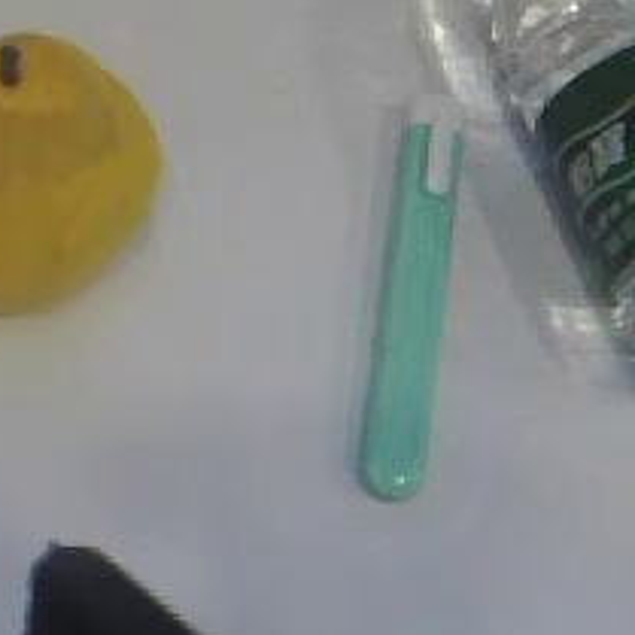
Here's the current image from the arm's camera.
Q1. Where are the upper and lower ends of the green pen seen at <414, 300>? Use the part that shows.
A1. <437, 98> and <392, 501>

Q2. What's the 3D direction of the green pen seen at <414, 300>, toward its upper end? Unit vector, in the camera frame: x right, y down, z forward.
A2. (0.12, -0.86, 0.50)

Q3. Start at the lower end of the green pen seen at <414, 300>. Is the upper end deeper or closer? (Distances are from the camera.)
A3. Deeper

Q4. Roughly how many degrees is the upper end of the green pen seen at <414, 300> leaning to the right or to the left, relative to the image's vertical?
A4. Right by 6°

